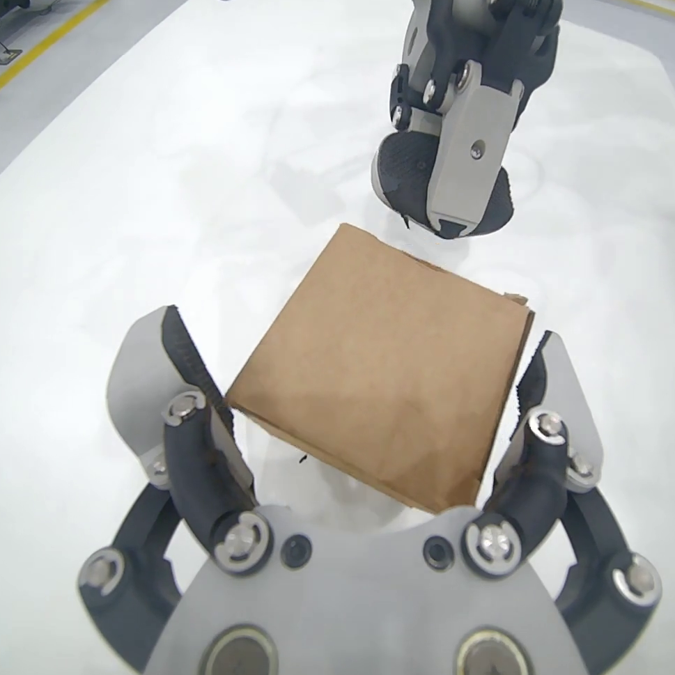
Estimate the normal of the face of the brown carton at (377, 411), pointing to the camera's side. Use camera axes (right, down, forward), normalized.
(0.06, -0.21, -0.97)
